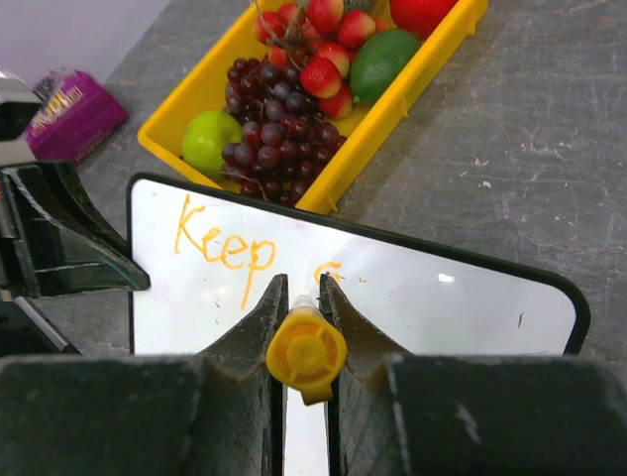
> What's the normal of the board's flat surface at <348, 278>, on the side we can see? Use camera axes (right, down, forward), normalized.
(-0.41, 0.21, -0.89)
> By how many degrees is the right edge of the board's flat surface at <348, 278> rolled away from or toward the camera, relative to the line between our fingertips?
Toward the camera by 26°
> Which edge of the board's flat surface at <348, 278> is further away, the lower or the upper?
The lower edge
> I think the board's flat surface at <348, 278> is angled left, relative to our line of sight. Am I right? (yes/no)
Yes
